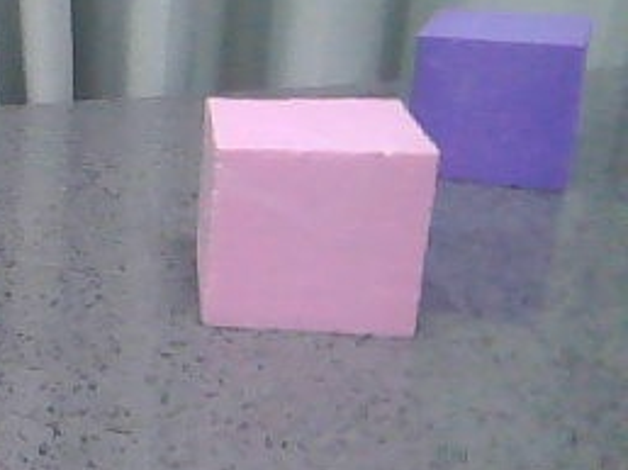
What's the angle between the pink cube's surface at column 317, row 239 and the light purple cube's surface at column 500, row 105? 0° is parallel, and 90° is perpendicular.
18 deg
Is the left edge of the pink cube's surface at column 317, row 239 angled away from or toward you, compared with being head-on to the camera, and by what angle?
Toward me by 6 deg
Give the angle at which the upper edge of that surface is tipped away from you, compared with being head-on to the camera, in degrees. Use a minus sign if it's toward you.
-21
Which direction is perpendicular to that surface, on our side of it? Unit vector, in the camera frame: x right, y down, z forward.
[0.10, 0.36, -0.93]
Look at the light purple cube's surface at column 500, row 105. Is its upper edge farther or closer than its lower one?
Closer
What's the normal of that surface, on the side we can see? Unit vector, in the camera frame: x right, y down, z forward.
[-0.21, 0.33, -0.92]
